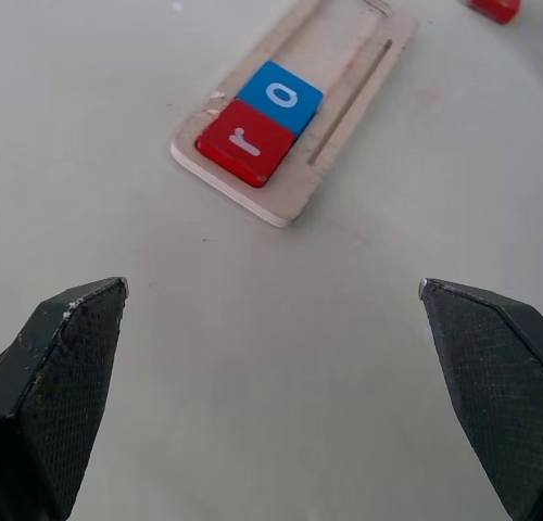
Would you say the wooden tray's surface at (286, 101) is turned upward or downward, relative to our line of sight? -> upward
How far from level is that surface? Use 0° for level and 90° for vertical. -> 2 degrees
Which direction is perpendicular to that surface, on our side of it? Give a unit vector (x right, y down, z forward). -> (0.33, -0.42, -0.85)
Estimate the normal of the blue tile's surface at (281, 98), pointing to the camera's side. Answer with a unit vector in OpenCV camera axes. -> (0.33, -0.41, -0.85)
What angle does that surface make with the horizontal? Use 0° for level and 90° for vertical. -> 1 degree
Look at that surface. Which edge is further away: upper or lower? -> the upper edge
